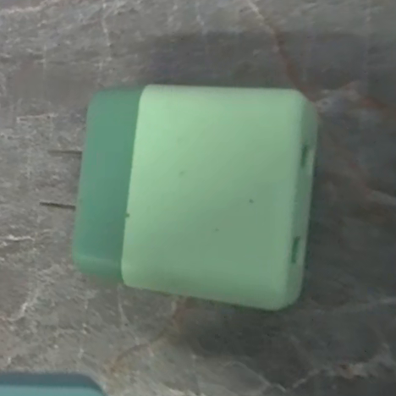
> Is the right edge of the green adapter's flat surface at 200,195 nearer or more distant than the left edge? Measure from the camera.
Nearer
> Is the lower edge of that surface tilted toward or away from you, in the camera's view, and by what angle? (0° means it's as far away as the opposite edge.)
5° toward
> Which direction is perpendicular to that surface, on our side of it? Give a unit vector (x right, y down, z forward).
[-0.26, -0.08, -0.96]
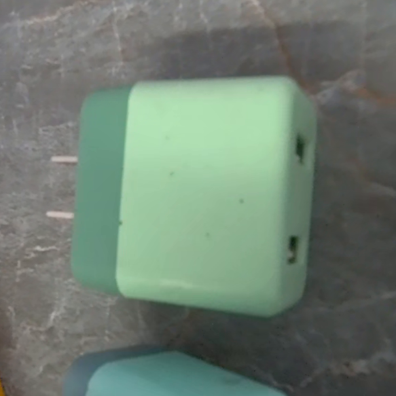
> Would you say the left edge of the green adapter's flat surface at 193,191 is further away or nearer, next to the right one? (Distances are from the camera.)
Further away
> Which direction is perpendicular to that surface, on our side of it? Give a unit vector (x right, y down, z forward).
[-0.39, -0.06, -0.92]
